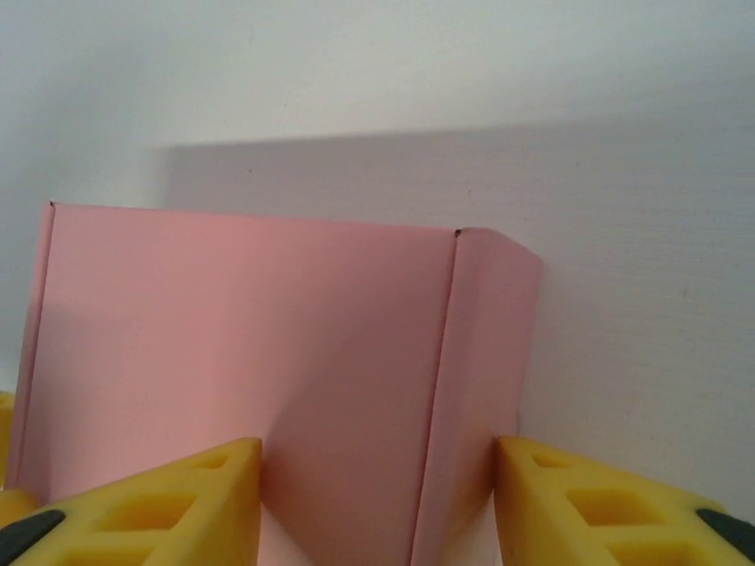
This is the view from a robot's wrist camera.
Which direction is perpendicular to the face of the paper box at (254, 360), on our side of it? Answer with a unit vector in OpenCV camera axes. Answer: (-0.50, -0.06, -0.86)
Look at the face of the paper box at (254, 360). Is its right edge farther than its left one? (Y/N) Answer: N
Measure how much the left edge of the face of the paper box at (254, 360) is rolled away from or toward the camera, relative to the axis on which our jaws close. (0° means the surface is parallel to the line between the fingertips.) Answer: Away by 29°
